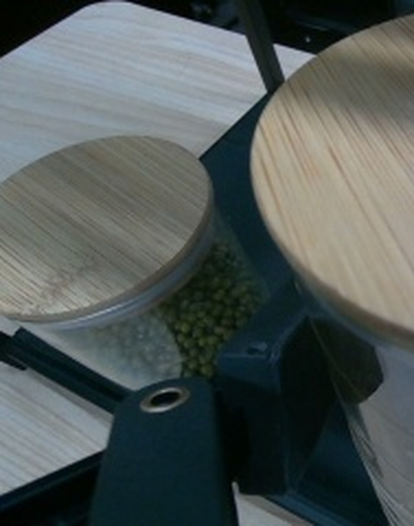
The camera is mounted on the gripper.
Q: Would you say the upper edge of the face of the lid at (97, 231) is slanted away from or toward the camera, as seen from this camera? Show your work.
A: Normal (right, down, forward): x=-0.38, y=-0.55, z=-0.74
Result: Away from the camera
